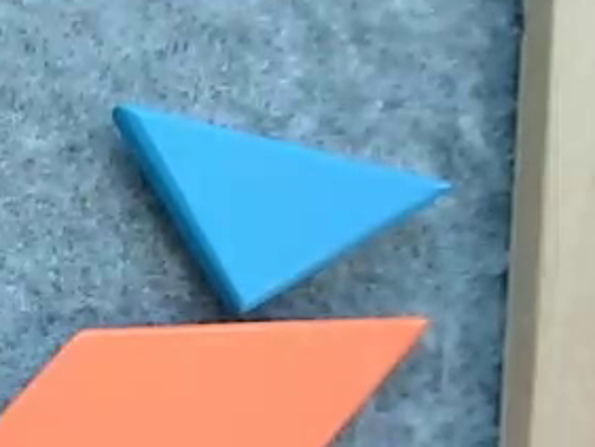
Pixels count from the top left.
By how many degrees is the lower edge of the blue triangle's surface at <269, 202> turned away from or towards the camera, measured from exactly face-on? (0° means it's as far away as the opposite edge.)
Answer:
Towards the camera by 13 degrees.
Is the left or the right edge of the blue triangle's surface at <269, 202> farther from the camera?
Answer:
The right edge.
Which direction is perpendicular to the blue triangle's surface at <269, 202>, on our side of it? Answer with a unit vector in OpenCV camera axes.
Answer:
x=0.28, y=-0.20, z=-0.94
